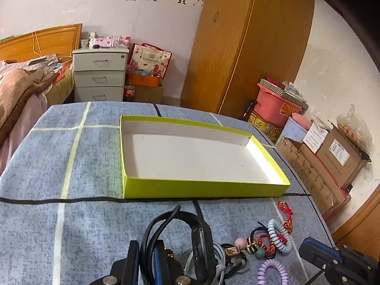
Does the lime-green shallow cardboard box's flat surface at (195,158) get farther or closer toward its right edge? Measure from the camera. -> Farther.
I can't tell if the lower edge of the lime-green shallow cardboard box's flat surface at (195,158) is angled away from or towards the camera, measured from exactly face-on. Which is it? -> Towards.
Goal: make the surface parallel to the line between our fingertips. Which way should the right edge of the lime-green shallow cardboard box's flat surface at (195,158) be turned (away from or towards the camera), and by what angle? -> Turn it towards the camera by 7 degrees.
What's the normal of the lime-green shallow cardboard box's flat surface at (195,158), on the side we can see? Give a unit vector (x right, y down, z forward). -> [0.30, -0.82, -0.49]
